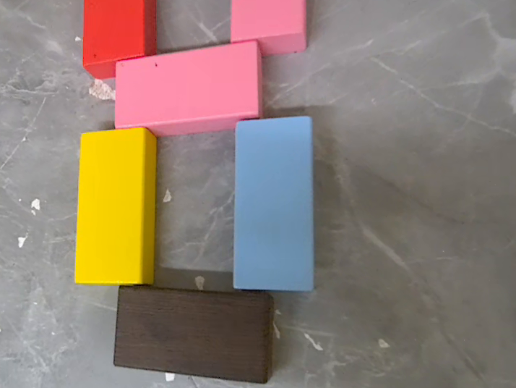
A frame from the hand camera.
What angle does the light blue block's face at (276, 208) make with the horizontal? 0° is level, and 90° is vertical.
0 deg
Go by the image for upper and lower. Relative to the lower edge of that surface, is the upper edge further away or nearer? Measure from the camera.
Further away
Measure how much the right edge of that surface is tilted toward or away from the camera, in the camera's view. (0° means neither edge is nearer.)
Toward by 4 deg
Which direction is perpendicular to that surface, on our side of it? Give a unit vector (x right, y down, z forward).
[-0.11, -0.19, -0.97]
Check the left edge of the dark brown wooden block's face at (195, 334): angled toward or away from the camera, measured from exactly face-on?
Away
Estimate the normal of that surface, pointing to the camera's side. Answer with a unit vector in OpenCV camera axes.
[-0.11, -0.20, -0.97]
